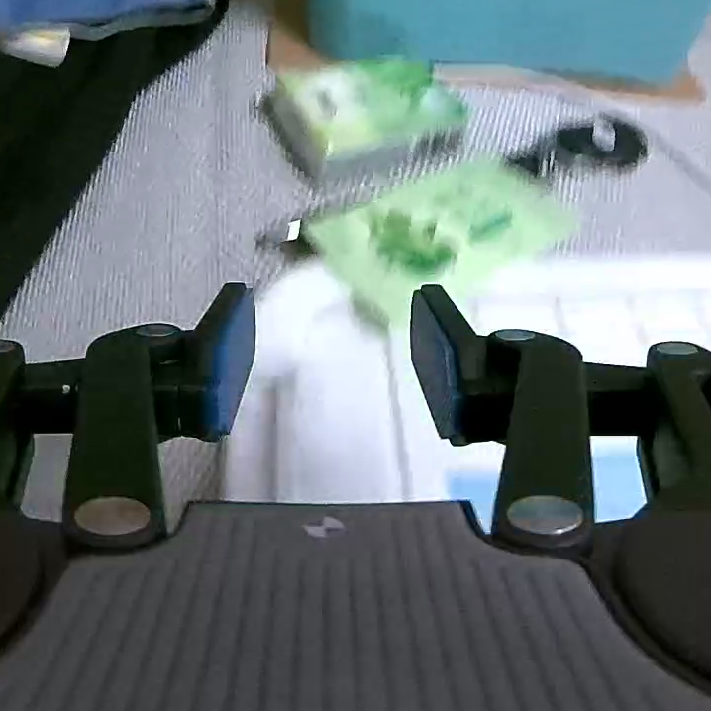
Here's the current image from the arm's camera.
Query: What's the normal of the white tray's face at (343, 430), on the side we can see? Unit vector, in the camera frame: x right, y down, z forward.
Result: x=0.21, y=-0.54, z=-0.82
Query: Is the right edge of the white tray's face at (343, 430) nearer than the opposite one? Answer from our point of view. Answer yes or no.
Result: No.
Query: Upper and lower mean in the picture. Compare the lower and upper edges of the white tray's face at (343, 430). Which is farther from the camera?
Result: The upper edge.
